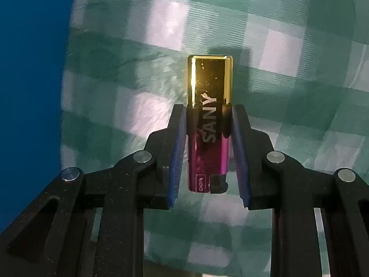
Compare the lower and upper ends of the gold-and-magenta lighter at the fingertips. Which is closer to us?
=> the upper end
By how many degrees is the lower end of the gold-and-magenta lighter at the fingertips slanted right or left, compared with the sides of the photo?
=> 0°
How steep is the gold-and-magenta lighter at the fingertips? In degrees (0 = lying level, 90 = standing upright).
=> 2°
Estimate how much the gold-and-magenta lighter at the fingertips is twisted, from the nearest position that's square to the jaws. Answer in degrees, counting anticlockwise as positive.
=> 0
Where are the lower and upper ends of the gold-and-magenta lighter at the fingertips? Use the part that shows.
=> (208,192) and (209,55)
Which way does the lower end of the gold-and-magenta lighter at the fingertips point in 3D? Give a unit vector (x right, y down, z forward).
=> (0.01, 0.93, 0.37)
